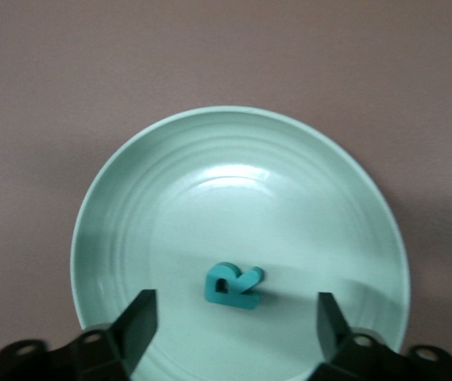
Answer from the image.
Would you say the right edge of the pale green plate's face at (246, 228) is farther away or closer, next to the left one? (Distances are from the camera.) Closer
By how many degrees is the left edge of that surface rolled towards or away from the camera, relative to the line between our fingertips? 12° away
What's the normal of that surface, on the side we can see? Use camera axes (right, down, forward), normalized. [-0.31, 0.05, -0.95]
